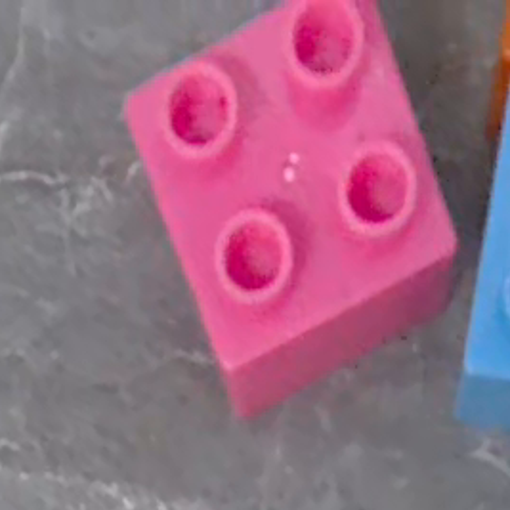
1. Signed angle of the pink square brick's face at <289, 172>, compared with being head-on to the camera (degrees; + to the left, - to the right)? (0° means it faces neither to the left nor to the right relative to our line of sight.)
4
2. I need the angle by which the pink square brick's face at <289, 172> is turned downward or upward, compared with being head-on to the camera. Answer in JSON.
{"direction": "up", "degrees": 24}
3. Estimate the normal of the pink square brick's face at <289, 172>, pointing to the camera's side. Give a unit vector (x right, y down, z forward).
[-0.09, -0.36, -0.93]
